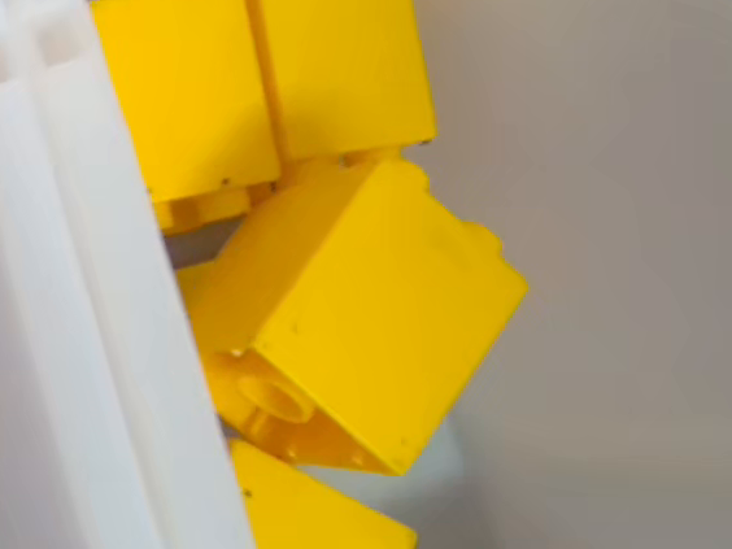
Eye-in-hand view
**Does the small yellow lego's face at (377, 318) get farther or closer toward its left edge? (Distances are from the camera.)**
closer

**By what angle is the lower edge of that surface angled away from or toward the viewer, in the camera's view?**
toward the viewer by 5 degrees

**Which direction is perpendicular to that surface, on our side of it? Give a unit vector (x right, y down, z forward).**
(0.63, -0.11, -0.77)

